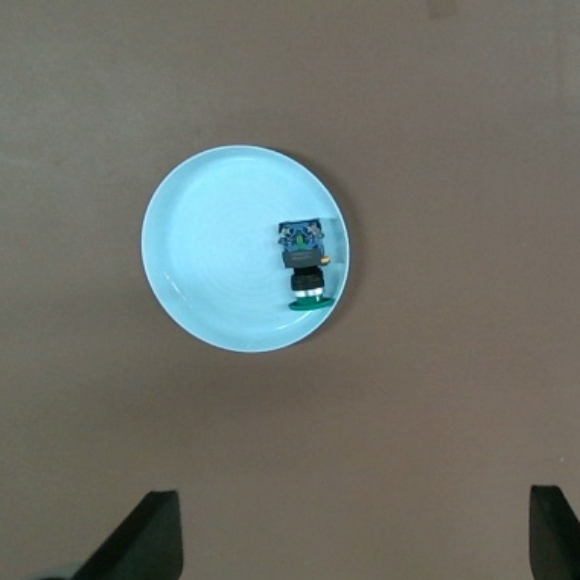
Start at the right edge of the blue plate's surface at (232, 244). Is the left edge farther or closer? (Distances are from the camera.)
farther
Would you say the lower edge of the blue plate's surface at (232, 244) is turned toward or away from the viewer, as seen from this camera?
away from the viewer
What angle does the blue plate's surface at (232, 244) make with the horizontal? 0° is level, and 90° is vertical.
1°
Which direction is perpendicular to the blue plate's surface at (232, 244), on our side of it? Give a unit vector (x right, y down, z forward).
x=-0.19, y=0.24, z=-0.95
